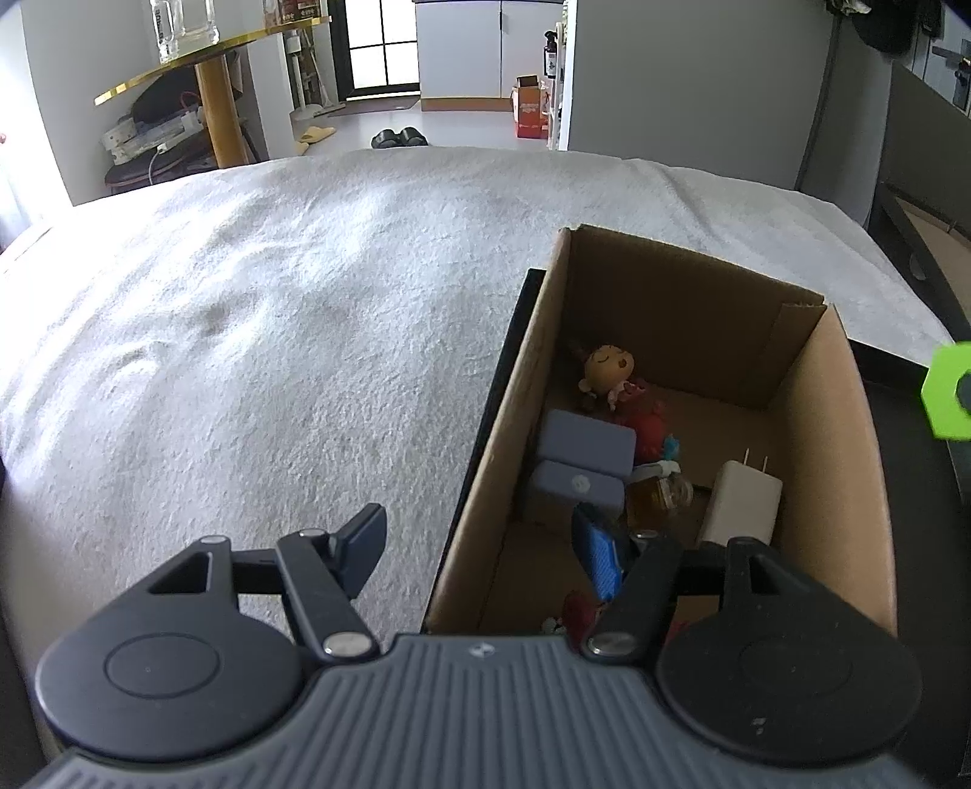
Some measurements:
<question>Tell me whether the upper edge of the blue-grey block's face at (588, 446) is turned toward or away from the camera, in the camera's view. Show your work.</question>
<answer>Normal (right, down, forward): [0.03, -0.59, -0.81]
Result: Away.</answer>
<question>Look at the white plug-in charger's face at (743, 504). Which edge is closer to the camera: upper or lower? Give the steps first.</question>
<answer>Normal (right, down, forward): [-0.17, -0.53, -0.83]
Result: Lower.</answer>
